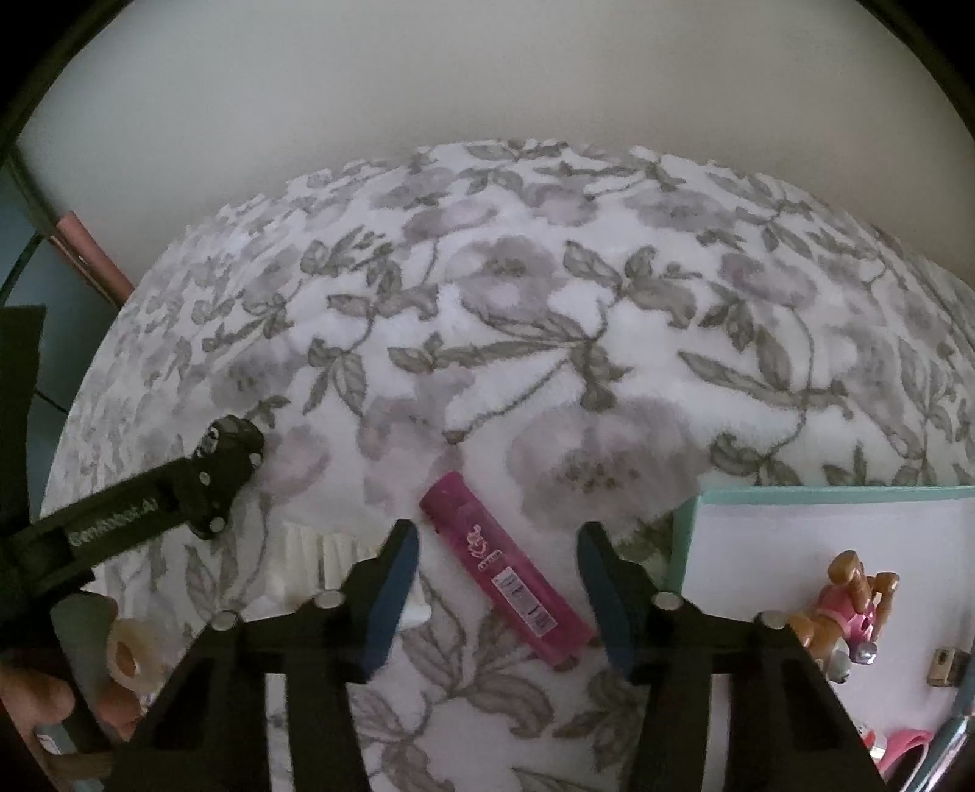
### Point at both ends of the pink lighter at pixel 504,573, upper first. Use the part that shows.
433,483 and 578,660

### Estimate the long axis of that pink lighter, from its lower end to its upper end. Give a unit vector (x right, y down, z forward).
[-0.60, -0.63, 0.48]

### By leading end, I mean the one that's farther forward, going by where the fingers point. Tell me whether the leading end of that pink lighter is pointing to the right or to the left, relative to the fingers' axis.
left

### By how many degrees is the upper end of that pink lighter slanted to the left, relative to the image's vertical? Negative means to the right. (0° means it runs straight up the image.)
39

